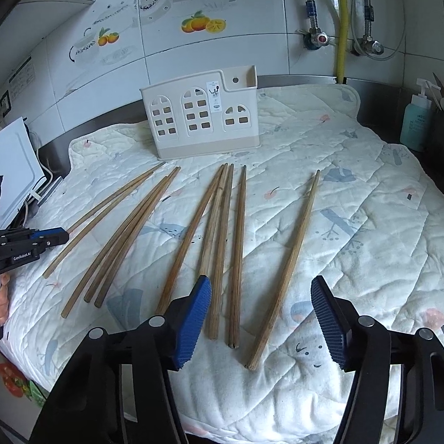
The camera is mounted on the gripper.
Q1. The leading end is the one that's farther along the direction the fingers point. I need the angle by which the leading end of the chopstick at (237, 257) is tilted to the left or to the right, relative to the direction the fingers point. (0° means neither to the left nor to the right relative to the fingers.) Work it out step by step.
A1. Ends: upper (244, 165); lower (233, 348)
Axis, lower to upper (right, down, forward): [0.11, -0.67, 0.73]
Fingers: [0.16, -0.24, 0.96]
Result: left by 1 degree

